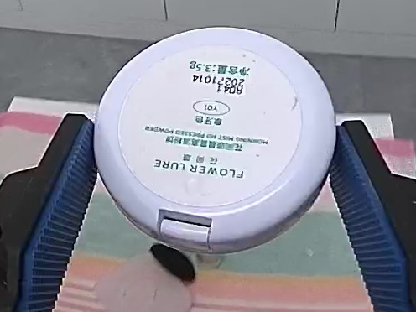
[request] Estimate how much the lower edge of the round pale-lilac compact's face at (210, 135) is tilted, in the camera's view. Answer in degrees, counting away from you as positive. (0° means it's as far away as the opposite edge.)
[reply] -26
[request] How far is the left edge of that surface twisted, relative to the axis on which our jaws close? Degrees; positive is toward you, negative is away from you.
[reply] -7
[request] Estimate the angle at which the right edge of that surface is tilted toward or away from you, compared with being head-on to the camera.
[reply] 7° toward me
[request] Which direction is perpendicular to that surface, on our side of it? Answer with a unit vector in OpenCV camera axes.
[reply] x=-0.11, y=-0.41, z=-0.91
